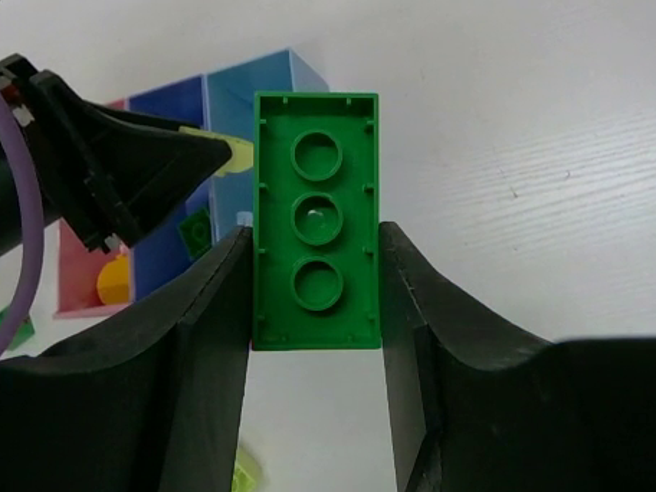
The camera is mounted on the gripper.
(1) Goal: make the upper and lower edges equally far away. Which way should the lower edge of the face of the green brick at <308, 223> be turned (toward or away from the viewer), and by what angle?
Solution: Turn it 5° away from the viewer.
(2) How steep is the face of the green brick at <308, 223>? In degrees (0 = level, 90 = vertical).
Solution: 26°.
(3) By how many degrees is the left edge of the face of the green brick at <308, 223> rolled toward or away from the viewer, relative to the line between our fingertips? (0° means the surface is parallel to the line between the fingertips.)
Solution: 4° toward.
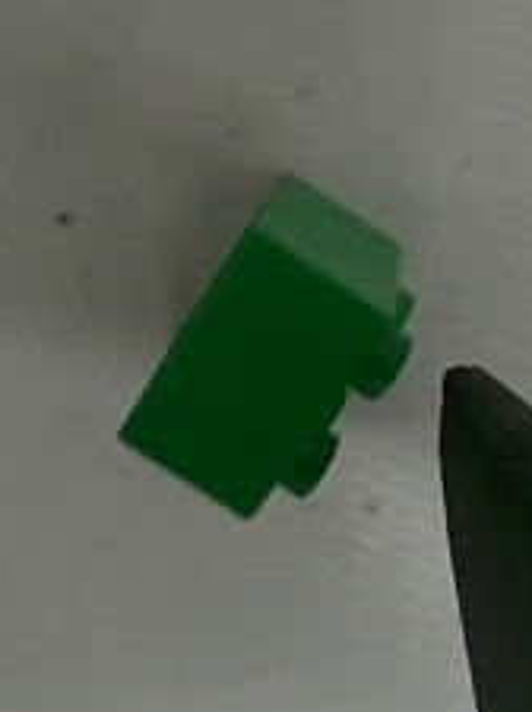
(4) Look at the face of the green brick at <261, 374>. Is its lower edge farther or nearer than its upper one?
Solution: Farther.
